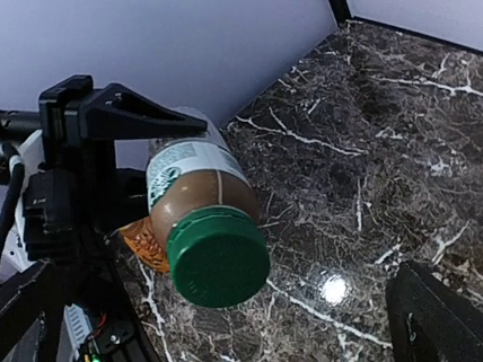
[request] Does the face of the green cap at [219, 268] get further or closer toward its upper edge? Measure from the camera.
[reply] Closer.
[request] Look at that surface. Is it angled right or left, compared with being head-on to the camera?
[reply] Right.
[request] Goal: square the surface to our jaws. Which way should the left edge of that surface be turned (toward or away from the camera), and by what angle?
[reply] Turn it 10 degrees away from the camera.
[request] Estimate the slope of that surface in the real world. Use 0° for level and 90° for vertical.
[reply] 71 degrees.
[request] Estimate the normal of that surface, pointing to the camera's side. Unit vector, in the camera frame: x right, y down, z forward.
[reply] (0.20, 0.40, -0.89)
